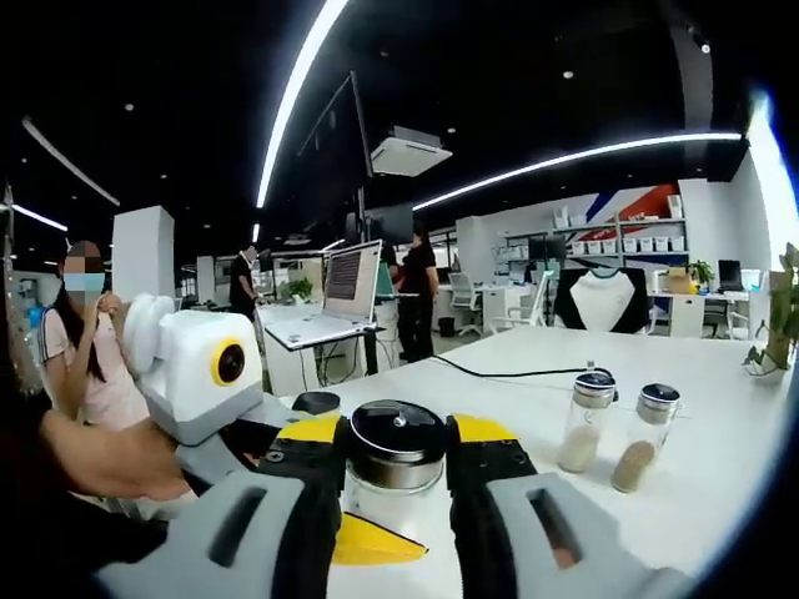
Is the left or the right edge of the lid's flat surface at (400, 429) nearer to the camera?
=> The left edge
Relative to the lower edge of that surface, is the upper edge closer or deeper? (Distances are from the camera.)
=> Deeper
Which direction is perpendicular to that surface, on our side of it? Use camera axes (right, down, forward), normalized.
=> x=0.09, y=-0.97, z=-0.24
